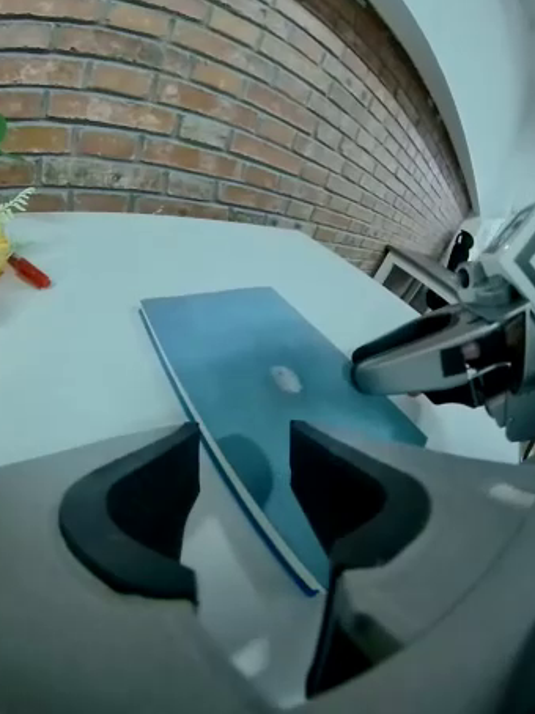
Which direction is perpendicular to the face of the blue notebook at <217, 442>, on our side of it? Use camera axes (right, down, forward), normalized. (0.33, -0.65, -0.68)
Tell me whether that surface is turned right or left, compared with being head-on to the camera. right
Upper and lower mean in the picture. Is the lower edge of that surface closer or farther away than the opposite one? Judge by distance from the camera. closer
